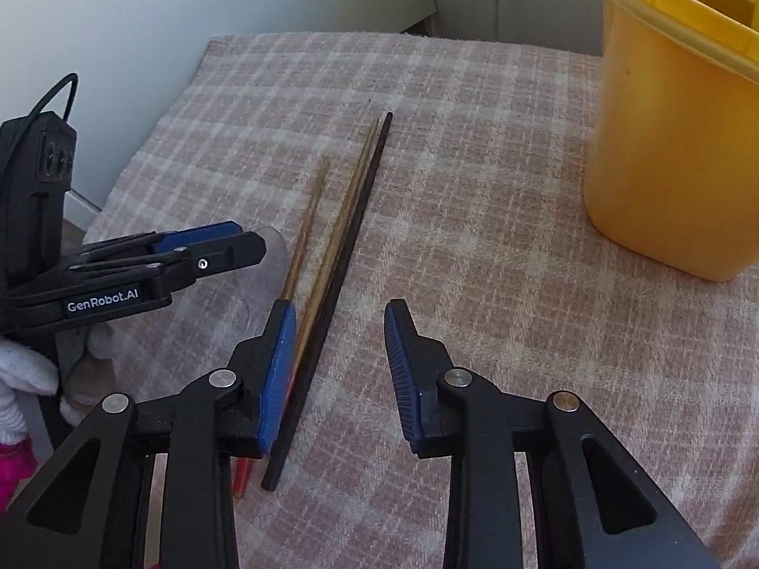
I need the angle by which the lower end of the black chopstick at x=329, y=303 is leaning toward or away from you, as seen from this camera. 13 deg toward.
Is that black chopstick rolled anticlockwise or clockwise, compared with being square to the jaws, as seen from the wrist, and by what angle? 22 deg clockwise.
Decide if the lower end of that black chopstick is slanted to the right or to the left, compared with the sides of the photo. Left.
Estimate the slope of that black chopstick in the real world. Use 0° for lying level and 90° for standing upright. 0 deg.
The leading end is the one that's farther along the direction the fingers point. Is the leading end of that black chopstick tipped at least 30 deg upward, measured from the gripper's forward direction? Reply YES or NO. YES
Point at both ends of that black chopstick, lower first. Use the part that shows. x=266, y=490 and x=390, y=112
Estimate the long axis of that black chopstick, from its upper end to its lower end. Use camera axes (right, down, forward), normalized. x=-0.26, y=0.93, z=-0.25
